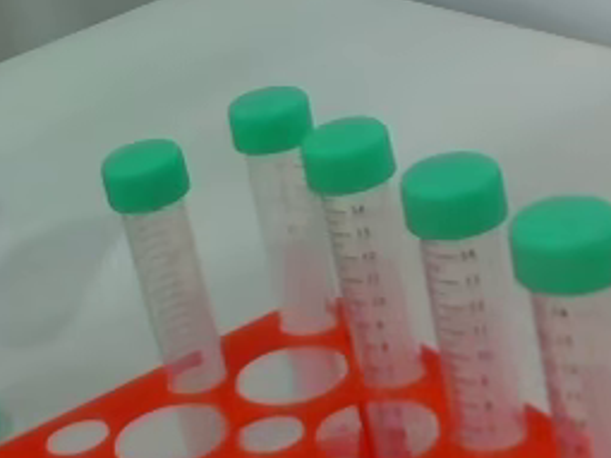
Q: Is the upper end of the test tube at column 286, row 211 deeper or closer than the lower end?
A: Closer
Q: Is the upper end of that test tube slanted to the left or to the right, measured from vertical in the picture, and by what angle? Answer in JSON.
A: {"direction": "left", "degrees": 13}
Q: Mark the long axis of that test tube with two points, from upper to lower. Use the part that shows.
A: column 259, row 89 and column 314, row 334
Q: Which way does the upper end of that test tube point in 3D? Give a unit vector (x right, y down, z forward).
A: x=-0.17, y=-0.79, z=-0.58
